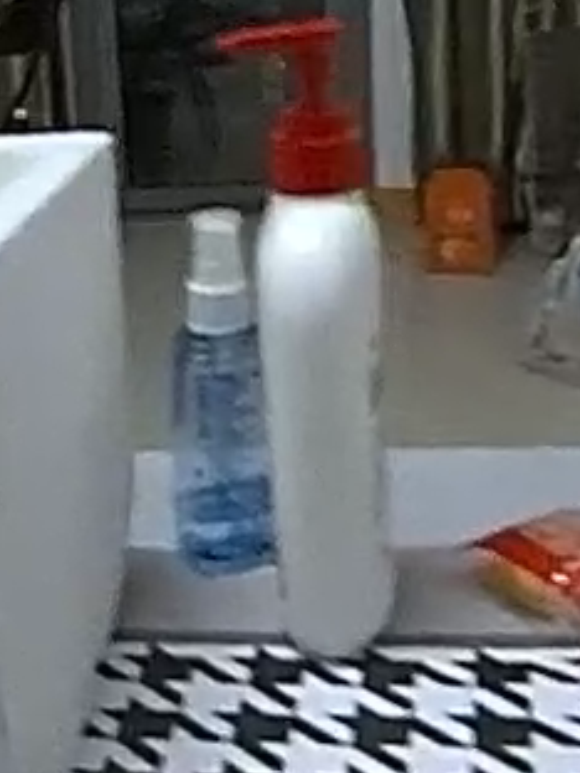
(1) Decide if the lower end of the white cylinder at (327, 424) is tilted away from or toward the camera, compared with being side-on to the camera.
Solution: away
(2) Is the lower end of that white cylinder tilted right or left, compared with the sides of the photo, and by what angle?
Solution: right by 2 degrees
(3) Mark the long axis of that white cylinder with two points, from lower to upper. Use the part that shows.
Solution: (336, 655) and (320, 193)
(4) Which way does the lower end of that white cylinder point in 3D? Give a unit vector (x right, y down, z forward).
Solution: (0.04, 0.95, 0.30)
